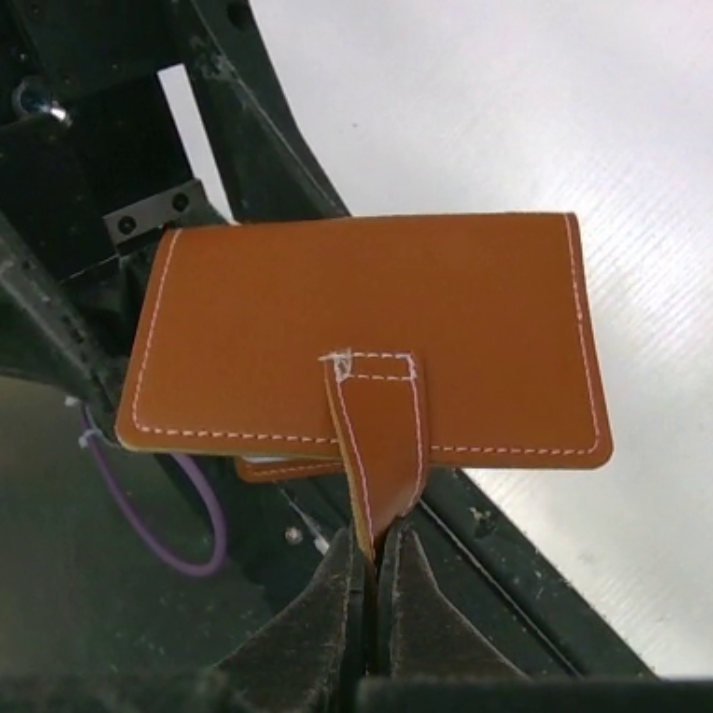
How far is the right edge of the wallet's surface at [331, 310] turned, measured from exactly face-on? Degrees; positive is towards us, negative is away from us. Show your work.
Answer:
Normal (right, down, forward): [-0.01, -0.61, -0.79]
Result: 3
